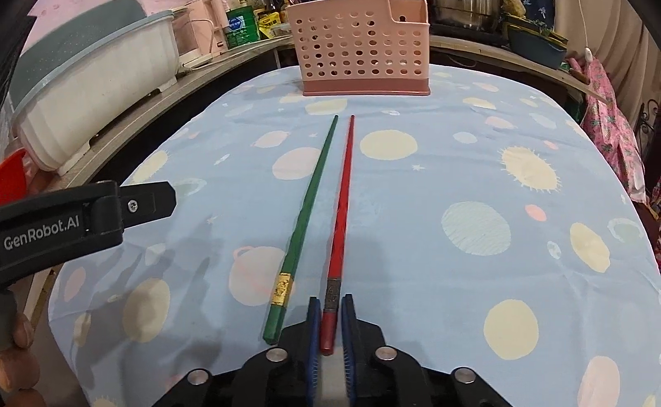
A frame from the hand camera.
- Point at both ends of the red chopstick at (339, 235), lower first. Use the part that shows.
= (325, 355) and (352, 115)
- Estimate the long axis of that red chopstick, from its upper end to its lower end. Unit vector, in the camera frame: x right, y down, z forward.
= x=-0.11, y=0.69, z=-0.72
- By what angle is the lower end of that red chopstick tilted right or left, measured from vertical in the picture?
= left by 6°
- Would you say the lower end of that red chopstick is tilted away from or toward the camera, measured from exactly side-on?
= toward the camera
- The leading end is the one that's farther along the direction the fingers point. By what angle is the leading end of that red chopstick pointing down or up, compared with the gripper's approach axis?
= up by 38°
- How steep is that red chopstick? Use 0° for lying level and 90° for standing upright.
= 1°
